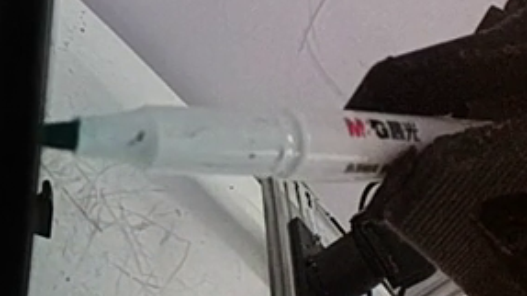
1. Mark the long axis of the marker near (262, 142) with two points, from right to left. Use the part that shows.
(481, 143) and (42, 142)
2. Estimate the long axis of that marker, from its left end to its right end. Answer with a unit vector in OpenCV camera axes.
[0.85, 0.00, 0.52]
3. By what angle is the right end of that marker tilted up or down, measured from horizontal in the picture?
0°
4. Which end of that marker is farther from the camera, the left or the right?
the right end
